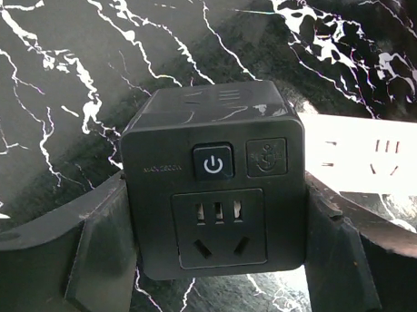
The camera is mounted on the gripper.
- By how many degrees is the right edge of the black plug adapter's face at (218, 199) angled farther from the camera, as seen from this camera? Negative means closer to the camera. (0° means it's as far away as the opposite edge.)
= -1
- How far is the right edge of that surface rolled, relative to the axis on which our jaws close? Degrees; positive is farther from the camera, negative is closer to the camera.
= 0
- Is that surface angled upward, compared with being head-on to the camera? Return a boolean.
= False
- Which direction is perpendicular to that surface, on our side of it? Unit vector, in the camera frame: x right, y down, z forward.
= [-0.05, 0.33, -0.94]
